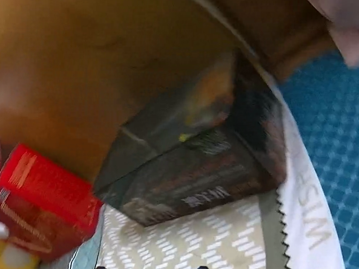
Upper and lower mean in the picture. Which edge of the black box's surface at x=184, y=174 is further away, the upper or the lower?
lower

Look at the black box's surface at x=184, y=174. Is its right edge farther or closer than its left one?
closer

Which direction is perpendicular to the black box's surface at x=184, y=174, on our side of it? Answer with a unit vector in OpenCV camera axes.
x=-0.25, y=0.62, z=-0.75

